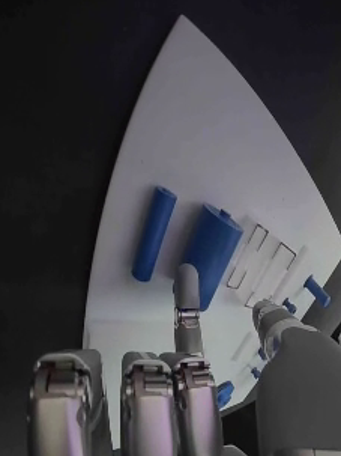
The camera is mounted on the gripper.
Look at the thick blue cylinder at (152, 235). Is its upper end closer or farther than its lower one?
Closer
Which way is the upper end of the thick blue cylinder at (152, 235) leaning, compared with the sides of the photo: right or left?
Right
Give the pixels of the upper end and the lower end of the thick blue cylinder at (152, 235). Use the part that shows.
(168, 190) and (139, 280)
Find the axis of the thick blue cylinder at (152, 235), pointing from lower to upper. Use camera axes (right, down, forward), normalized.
x=0.39, y=-0.88, z=-0.28
